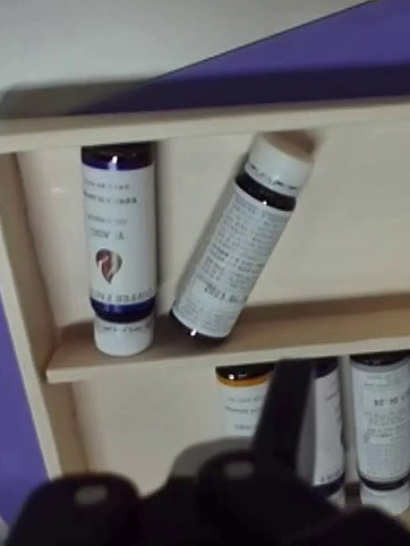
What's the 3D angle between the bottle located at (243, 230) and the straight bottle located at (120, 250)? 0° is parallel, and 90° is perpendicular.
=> 23°.
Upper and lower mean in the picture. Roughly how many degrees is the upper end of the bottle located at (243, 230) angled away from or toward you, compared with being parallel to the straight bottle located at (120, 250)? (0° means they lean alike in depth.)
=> 6° away.
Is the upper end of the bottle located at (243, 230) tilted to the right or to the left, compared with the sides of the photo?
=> Right.
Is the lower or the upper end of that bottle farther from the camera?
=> Lower.
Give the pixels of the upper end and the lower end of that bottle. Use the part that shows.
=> (294, 124) and (192, 337)
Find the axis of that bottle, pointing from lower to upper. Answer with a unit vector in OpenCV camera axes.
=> [0.40, -0.85, -0.33]
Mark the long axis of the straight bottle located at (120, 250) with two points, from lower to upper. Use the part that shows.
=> (123, 356) and (117, 142)
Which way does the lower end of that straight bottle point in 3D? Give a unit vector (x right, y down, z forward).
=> [-0.02, 0.90, 0.43]
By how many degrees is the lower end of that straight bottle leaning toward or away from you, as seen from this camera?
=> 24° away.
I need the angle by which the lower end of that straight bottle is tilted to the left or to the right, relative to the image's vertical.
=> 2° right.
